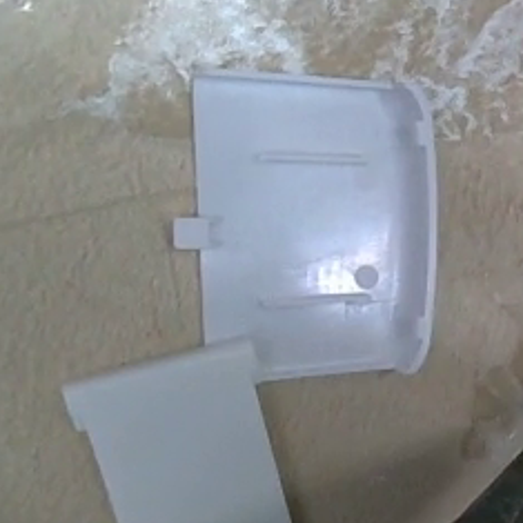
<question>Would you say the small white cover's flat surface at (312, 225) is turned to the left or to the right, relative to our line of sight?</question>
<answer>right</answer>
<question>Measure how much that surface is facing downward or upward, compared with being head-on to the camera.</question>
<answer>down by 5°</answer>
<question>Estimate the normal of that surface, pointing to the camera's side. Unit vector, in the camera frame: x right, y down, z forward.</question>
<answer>[0.16, 0.12, -0.98]</answer>
